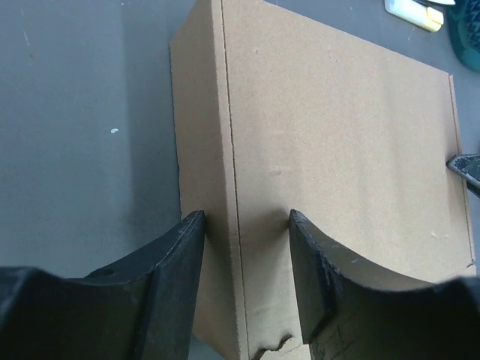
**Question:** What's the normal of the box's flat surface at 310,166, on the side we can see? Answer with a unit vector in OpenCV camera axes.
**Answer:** (0.53, -0.10, -0.84)

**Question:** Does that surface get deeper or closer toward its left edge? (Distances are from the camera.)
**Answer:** closer

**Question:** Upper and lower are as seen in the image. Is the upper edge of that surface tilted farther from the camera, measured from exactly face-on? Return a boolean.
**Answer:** true

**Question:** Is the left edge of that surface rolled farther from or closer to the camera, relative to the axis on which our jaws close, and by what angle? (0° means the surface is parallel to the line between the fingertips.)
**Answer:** 34 deg closer to the camera

